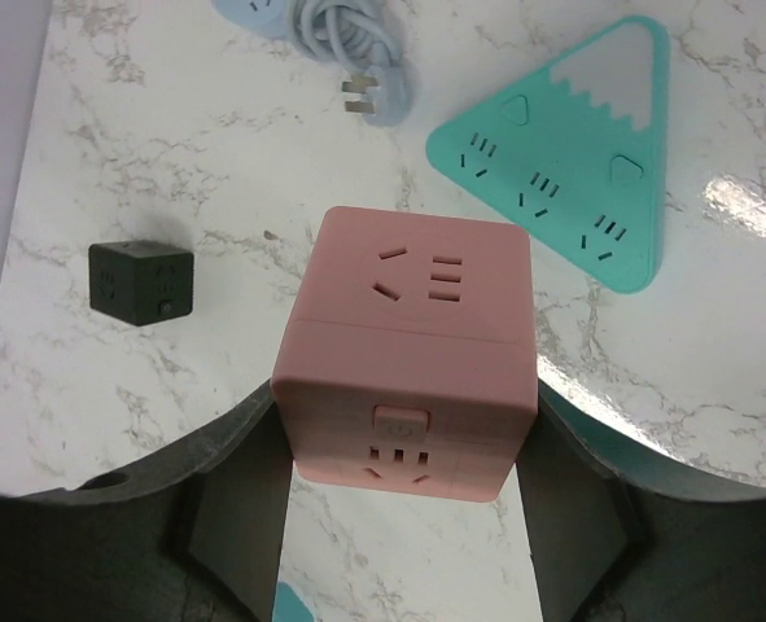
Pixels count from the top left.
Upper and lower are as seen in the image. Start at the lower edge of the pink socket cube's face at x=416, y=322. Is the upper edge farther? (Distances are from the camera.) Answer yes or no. Yes.
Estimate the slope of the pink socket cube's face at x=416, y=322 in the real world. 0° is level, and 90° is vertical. 57 deg.
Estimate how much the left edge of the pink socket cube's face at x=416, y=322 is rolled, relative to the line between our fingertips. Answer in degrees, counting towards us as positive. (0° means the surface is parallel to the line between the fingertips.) 2
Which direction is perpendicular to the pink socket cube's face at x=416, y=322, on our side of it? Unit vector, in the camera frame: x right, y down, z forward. x=-0.01, y=-0.62, z=-0.78
